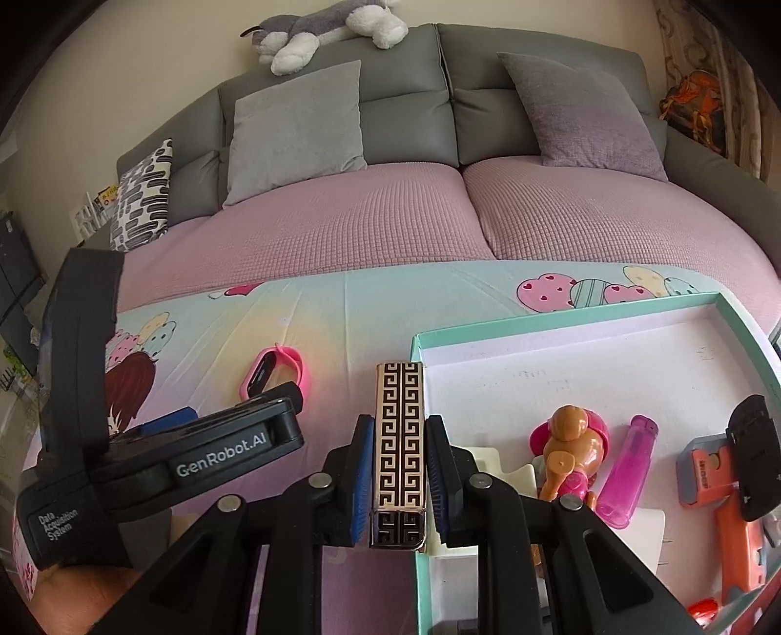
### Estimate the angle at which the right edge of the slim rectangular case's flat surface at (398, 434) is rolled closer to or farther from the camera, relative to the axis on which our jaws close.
4° closer

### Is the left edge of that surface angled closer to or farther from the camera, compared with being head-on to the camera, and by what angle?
4° farther

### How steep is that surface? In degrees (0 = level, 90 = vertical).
7°

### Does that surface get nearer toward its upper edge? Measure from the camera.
No

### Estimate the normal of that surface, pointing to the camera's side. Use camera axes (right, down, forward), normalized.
x=-0.08, y=-0.70, z=-0.71

